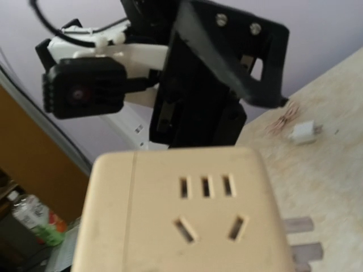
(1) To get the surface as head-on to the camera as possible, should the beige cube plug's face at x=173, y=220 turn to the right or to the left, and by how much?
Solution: Turn it 3 degrees right.
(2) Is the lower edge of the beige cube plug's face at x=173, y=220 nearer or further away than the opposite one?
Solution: Nearer.
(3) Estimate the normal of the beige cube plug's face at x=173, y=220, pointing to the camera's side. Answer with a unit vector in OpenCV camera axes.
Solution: [-0.02, -0.73, -0.69]
